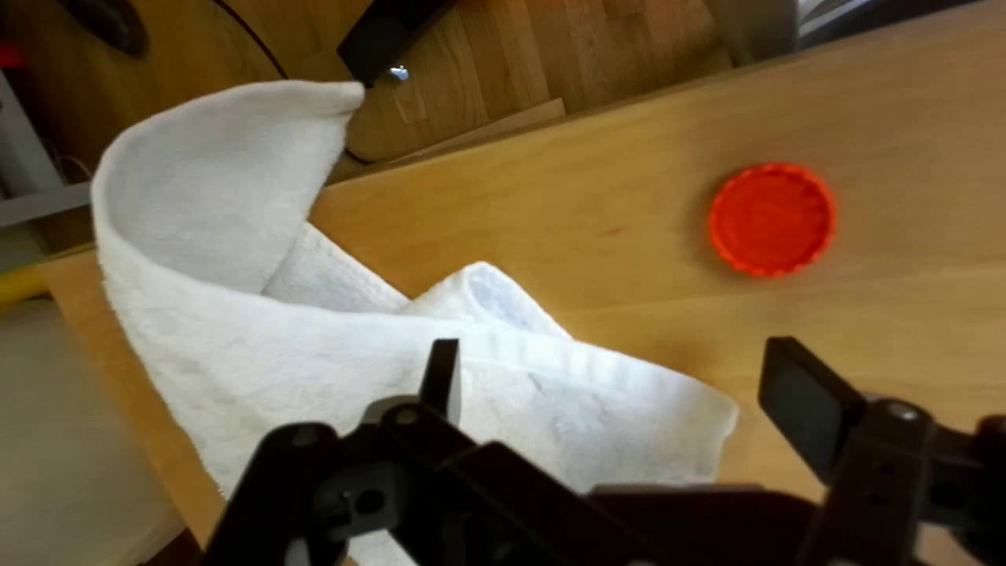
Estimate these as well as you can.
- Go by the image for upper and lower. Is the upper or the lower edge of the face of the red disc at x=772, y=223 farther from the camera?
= Lower
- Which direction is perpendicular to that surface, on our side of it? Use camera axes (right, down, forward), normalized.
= [-0.39, 0.35, -0.85]
